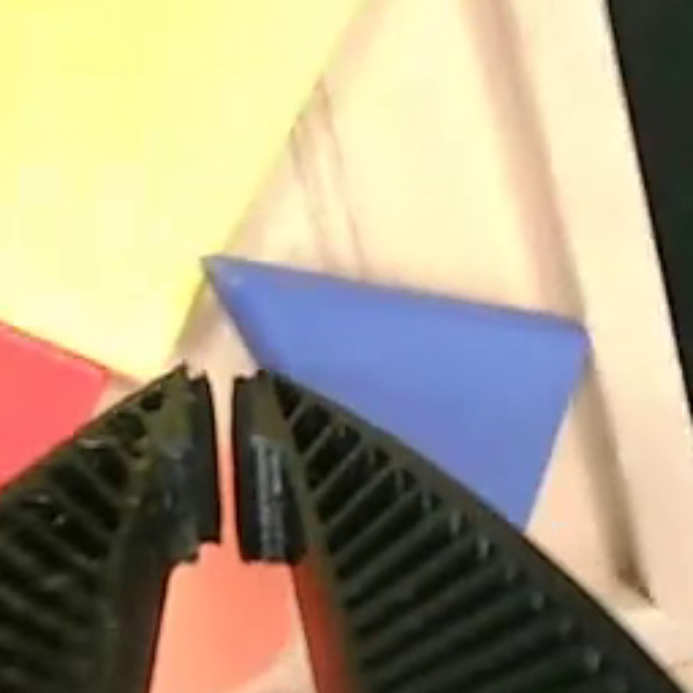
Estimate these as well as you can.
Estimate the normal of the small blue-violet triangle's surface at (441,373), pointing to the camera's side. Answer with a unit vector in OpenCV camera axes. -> (0.14, 0.41, -0.90)
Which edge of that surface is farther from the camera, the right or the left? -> Right.
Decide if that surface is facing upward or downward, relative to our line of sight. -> Down.
